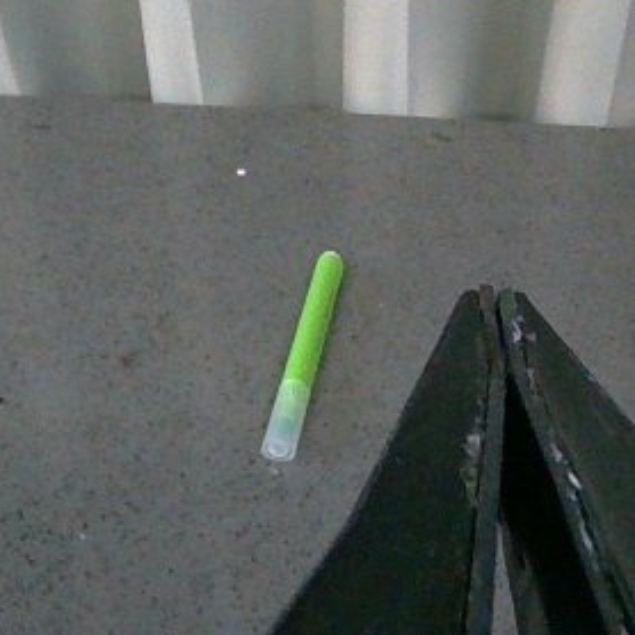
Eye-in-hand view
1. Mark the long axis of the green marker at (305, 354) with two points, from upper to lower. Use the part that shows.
(333, 252) and (274, 461)
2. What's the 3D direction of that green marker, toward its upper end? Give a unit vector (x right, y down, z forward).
[0.19, -0.70, 0.69]
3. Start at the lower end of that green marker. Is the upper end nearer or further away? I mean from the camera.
Further away
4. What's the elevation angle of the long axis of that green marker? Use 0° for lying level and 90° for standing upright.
2°
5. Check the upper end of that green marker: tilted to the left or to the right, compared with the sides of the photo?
To the right
